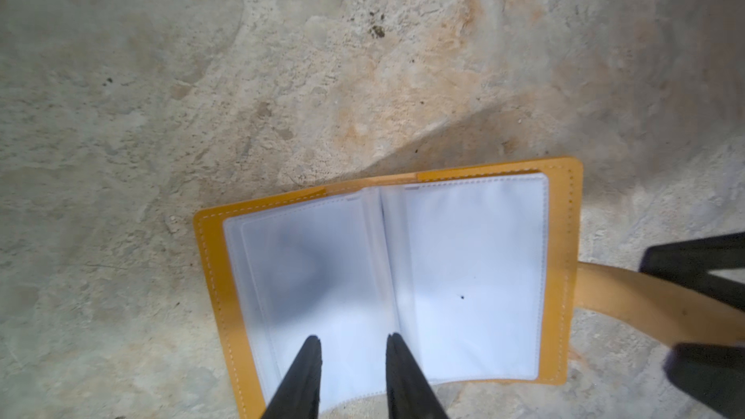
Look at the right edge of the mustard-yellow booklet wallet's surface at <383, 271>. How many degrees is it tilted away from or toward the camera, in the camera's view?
away by 11 deg
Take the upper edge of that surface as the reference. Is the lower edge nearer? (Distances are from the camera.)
no
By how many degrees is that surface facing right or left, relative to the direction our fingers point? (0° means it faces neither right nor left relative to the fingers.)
right by 4 deg
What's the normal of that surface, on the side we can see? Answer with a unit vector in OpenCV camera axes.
(0.13, 0.25, -0.96)
